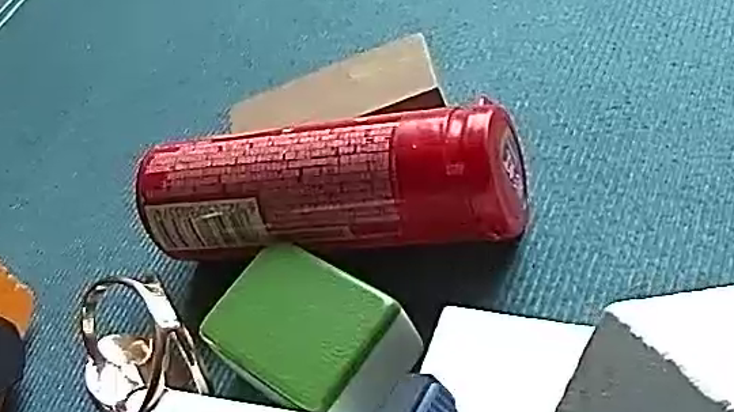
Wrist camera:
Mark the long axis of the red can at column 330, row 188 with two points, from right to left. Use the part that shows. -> column 527, row 168 and column 135, row 208
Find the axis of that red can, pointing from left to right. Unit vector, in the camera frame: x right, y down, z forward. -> (0.92, -0.09, -0.37)
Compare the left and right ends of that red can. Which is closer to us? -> The right end.
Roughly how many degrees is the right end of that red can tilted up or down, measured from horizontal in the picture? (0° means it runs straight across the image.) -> 6° up.
